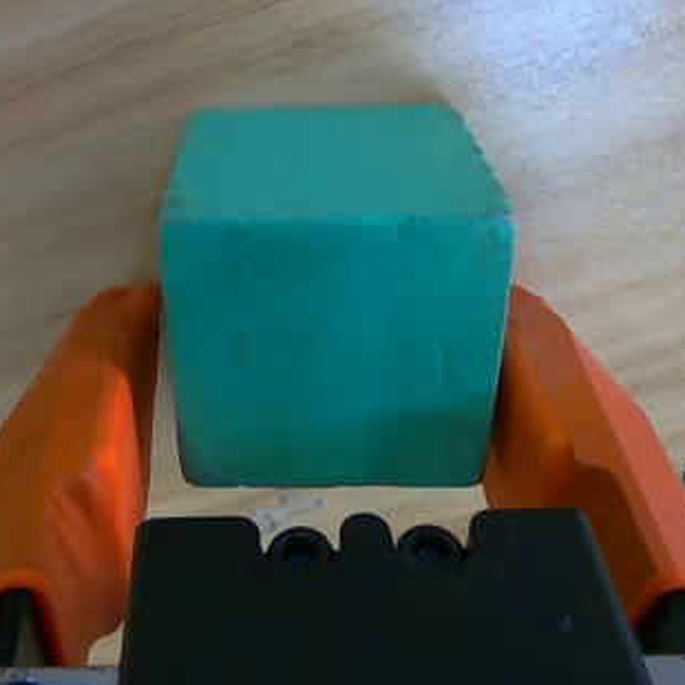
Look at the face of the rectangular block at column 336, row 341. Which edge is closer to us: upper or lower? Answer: Upper.
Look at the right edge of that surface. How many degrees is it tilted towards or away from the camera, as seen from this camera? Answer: Away by 3 deg.
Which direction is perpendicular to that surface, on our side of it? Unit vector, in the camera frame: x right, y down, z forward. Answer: (0.05, 0.57, -0.82)
